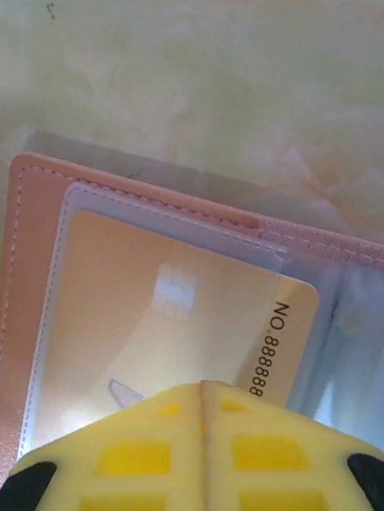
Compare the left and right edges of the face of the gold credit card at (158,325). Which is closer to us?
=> right
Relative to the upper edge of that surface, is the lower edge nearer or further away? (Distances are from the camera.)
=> further away
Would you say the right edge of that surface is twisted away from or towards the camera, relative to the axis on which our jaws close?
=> towards
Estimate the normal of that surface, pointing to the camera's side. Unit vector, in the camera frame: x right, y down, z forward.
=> (-0.33, 0.21, -0.92)
